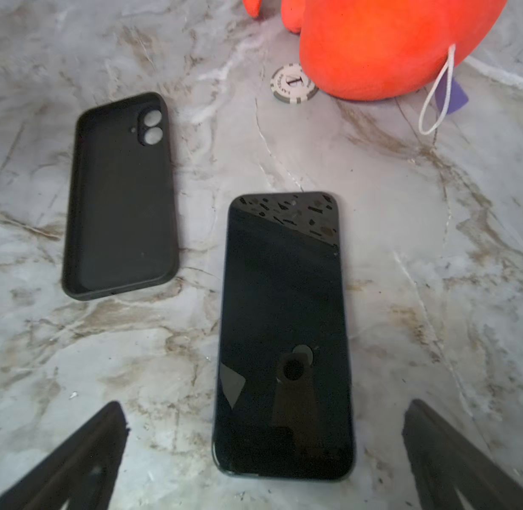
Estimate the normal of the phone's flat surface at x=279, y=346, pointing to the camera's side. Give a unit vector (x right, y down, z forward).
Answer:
x=-0.11, y=-0.35, z=-0.93
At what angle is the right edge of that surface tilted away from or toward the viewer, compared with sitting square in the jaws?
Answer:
toward the viewer by 5°
